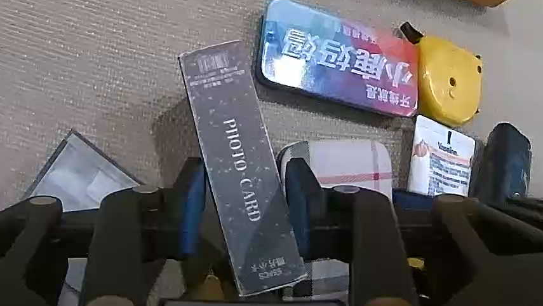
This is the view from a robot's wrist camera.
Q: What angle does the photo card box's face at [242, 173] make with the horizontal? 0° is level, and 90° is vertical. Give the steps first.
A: Normal (right, down, forward): [0.12, -0.16, -0.98]
Up: [0.44, -0.19, -0.88]
Result: 20°
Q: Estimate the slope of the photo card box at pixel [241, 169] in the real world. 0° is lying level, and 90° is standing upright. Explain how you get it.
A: Ends: upper [210, 45]; lower [274, 291]
Axis, lower to upper (right, down, forward): [-0.26, -0.96, 0.12]
Up: [0.44, -0.19, -0.88]
Result: 3°
